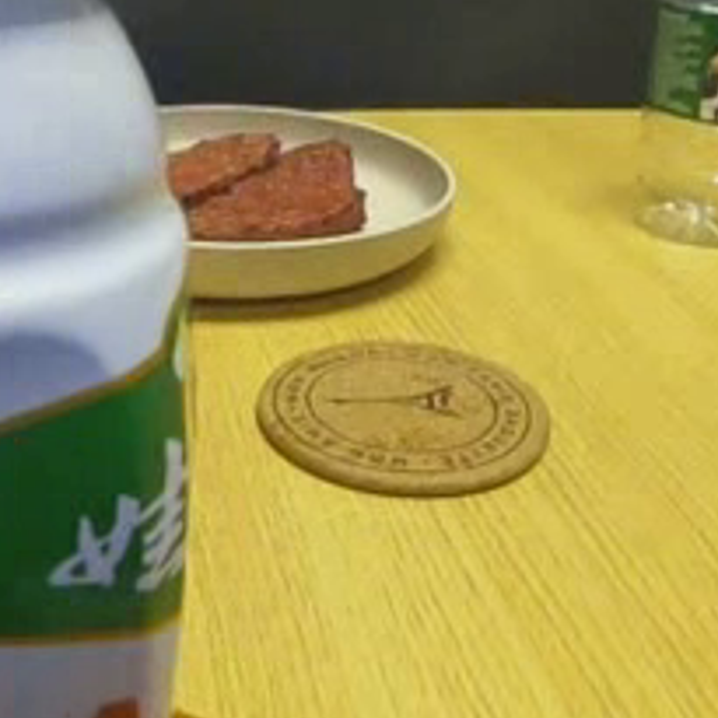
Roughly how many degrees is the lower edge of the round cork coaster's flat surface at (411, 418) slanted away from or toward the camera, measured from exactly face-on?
56 degrees toward
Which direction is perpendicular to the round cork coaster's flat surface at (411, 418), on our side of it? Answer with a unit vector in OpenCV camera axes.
(0.06, -0.86, -0.51)
